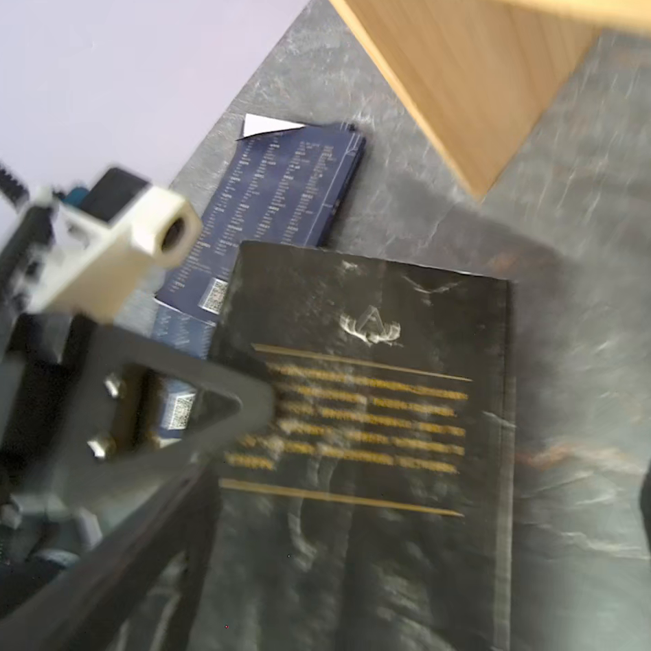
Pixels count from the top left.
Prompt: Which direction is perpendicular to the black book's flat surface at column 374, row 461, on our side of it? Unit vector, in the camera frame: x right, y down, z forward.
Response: (-0.06, -0.25, -0.97)

